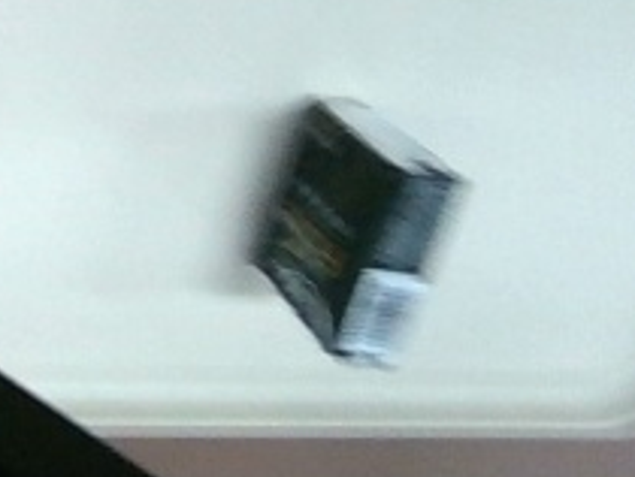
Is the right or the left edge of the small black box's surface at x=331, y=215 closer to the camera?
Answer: the right edge
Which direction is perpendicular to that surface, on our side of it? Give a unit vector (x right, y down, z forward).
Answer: x=-0.79, y=-0.11, z=-0.61
